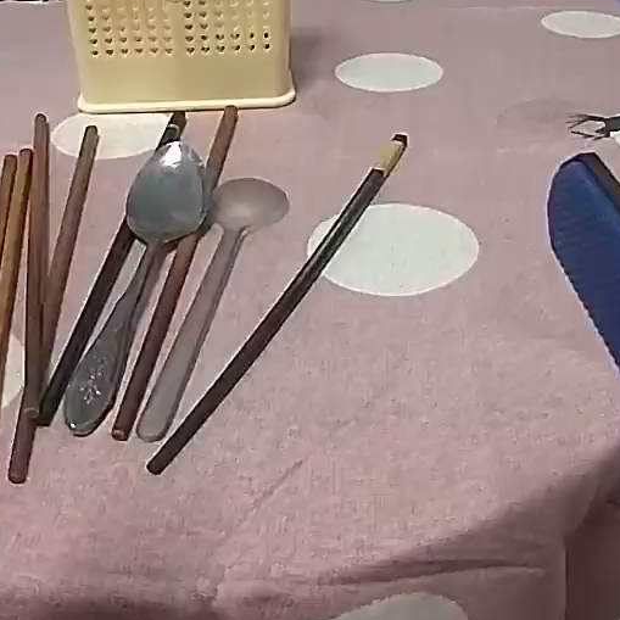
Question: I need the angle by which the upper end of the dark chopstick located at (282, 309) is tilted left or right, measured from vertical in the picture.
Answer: right by 37°

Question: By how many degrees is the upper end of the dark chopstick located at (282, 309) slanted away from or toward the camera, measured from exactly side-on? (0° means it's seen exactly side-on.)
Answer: away from the camera by 47°

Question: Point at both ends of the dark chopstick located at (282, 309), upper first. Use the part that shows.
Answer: (404, 136) and (150, 472)

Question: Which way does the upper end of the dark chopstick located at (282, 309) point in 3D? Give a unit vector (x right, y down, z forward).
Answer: x=0.40, y=-0.60, z=0.70

